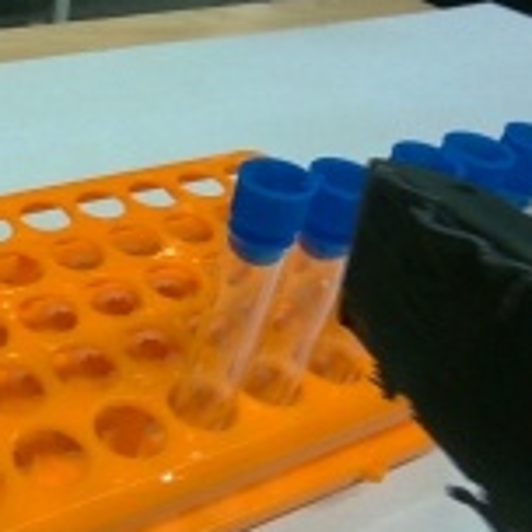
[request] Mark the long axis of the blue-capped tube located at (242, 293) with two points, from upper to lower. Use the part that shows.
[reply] (285, 161) and (198, 426)
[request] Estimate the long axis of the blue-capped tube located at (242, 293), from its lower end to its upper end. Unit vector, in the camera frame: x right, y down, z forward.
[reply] (0.24, -0.72, -0.65)
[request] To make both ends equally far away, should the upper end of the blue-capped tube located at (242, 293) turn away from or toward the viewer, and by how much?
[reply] Turn it away from the viewer by 45 deg.
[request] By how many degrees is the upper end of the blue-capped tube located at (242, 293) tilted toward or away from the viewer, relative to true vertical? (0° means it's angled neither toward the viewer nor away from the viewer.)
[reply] Toward by 6 deg.
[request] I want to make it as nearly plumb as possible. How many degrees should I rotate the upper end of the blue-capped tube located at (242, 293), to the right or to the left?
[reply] 0 deg.
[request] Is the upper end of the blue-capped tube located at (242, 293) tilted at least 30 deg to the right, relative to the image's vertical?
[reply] No.
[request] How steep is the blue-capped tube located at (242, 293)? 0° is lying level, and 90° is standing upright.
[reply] 84 deg.
